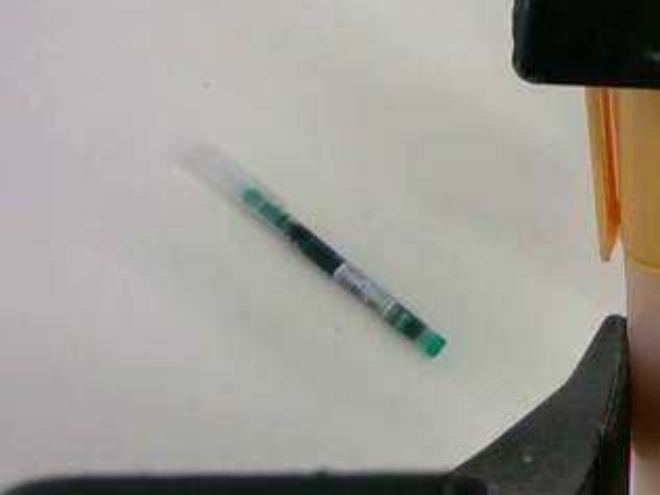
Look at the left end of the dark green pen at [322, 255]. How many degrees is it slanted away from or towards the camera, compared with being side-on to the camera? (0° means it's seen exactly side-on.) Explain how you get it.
Ends: left [192, 148]; right [441, 352]
Axis, right to left (right, down, forward): [-0.72, -0.63, 0.29]
Result: away from the camera by 17 degrees
